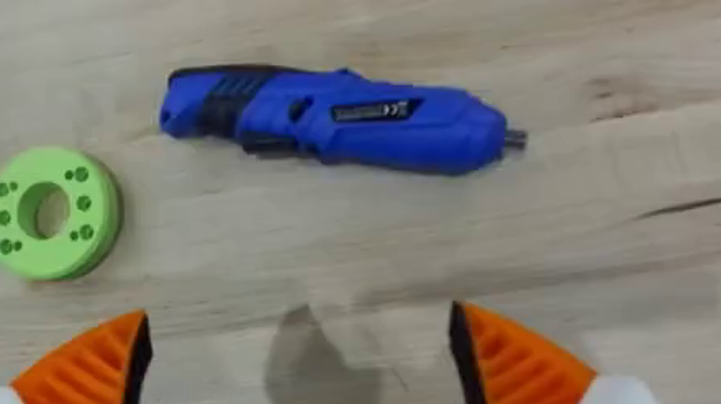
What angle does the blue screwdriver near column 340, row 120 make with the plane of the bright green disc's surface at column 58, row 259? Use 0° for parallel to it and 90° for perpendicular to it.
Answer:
3°.
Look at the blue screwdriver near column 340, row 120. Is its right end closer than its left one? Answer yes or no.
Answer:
Yes.
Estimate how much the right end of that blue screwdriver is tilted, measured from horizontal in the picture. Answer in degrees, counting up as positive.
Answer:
-7
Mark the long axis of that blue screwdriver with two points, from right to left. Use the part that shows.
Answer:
column 525, row 143 and column 160, row 98
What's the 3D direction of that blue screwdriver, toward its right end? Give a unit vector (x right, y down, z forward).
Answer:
[0.97, 0.16, -0.17]
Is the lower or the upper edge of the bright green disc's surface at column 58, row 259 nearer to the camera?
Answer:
Lower.
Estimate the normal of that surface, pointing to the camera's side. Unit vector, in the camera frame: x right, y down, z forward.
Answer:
[-0.07, -0.22, -0.97]
